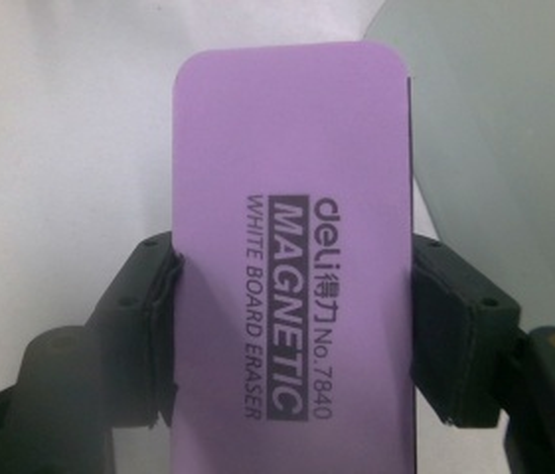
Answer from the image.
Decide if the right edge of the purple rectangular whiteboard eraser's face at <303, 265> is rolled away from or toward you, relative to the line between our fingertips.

toward

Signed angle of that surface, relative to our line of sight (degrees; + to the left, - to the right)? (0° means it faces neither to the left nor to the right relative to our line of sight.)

2

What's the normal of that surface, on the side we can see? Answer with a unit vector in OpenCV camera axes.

[-0.09, -0.05, -1.00]

